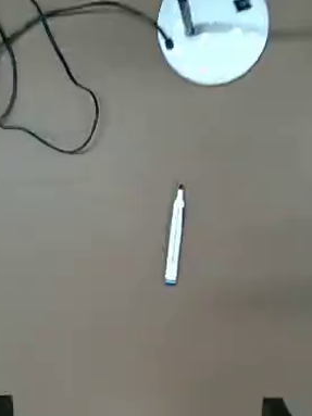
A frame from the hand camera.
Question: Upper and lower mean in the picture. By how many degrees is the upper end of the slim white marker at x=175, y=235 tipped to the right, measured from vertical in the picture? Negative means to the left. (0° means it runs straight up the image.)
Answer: 6

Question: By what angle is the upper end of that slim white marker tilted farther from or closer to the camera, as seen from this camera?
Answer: Closer to the camera by 5°

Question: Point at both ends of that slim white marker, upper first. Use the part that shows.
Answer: x=181, y=185 and x=170, y=285

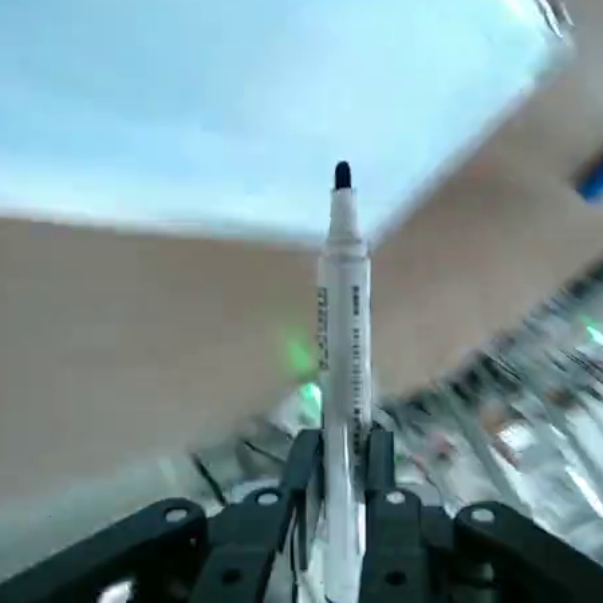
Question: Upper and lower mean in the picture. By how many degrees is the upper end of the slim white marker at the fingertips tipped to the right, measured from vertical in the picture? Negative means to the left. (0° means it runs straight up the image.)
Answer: 0

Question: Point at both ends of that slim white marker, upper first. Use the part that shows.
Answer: x=344, y=162 and x=344, y=602

